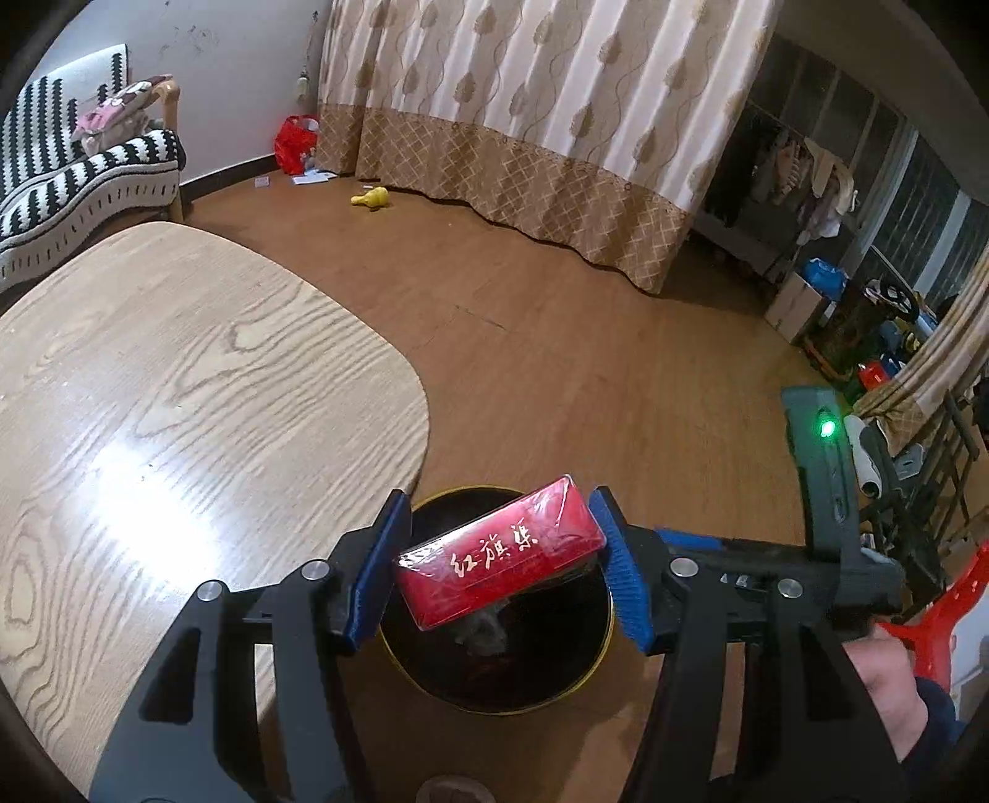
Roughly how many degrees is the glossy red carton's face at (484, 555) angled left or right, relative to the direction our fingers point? 0°
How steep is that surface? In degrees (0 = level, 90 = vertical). 19°
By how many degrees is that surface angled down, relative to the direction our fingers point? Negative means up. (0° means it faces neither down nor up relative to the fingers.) -44
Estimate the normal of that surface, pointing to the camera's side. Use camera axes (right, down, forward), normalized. (0.01, -0.48, -0.88)
